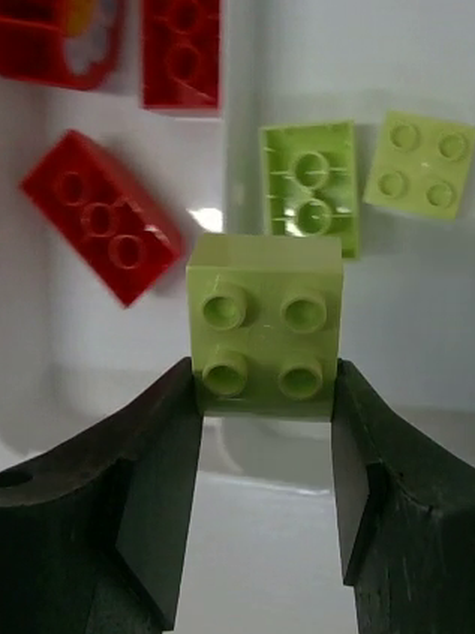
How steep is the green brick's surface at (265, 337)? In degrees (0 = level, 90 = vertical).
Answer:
15 degrees
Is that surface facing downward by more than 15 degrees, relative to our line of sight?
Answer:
Yes
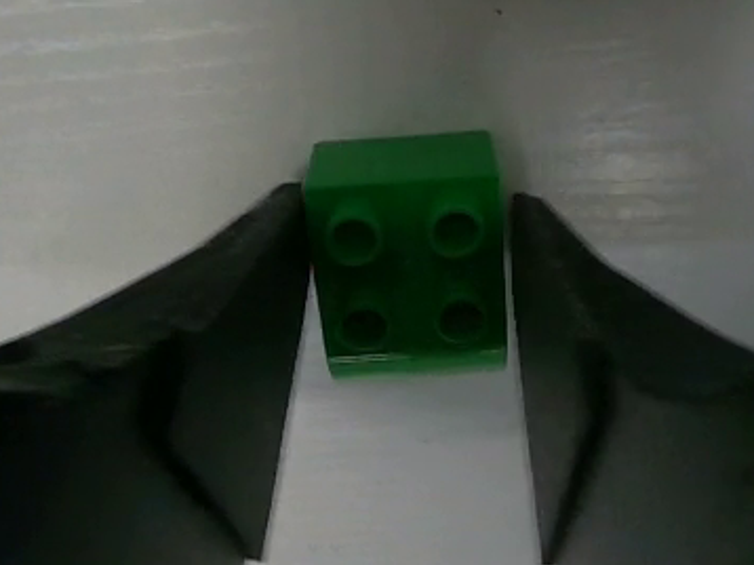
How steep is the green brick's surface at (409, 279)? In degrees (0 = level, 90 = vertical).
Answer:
3 degrees
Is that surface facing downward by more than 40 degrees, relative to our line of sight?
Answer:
No
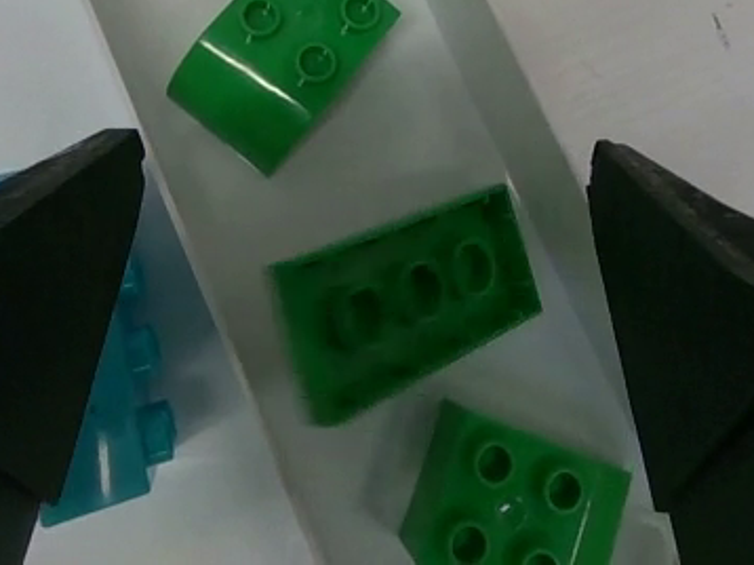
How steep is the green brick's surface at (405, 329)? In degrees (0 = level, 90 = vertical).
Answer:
7 degrees
